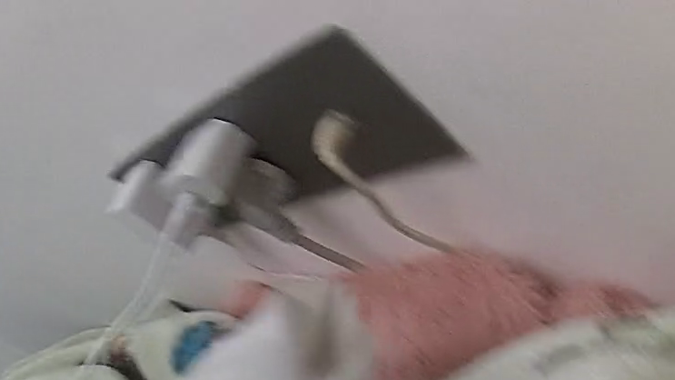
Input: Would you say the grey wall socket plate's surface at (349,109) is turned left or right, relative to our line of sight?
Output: Left.
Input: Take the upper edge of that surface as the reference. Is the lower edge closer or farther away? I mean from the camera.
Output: Farther away.
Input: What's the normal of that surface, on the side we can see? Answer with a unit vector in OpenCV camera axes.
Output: (-0.35, 0.72, -0.60)
